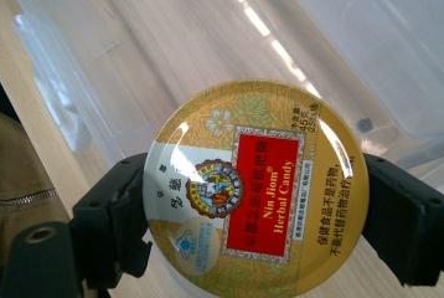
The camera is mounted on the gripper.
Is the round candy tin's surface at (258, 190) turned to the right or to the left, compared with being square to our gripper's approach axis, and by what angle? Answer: to the left by 6°
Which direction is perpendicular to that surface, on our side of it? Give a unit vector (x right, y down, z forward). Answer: [-0.10, 0.02, -0.99]
